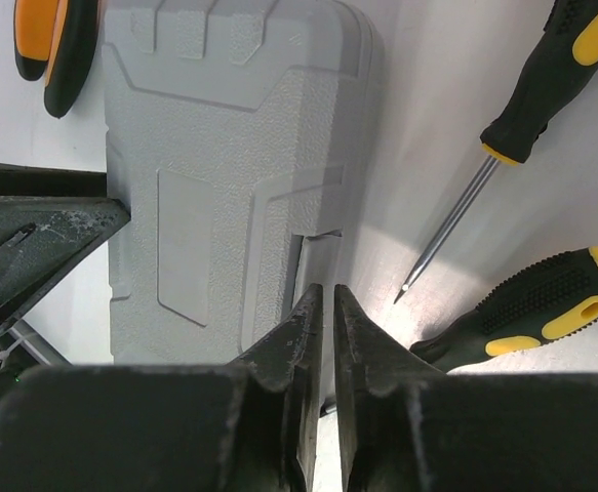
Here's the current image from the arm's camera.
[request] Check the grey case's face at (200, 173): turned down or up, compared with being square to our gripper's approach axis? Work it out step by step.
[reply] Normal (right, down, forward): (-0.52, 0.23, -0.82)
Fingers: (0.04, -0.78, 0.62)
Result: Up
